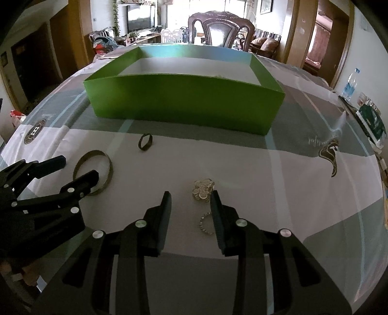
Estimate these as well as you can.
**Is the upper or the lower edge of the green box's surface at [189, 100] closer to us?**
upper

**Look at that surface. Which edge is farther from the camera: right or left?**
left

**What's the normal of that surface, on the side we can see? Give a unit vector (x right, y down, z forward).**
(-0.13, 0.80, -0.58)

